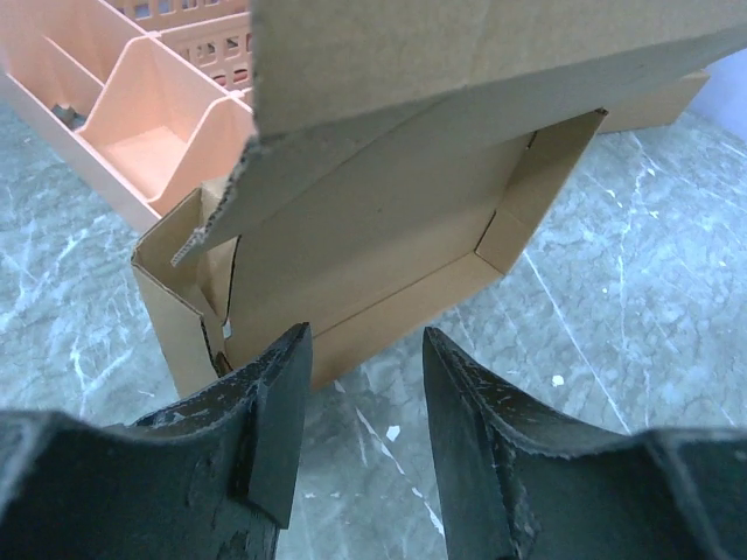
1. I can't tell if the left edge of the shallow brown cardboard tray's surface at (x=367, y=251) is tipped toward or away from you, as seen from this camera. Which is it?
Toward.
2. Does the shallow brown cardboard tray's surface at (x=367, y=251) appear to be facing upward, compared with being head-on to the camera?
Nope.
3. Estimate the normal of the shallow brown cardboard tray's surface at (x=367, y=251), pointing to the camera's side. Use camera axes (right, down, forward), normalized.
[0.62, 0.70, -0.34]
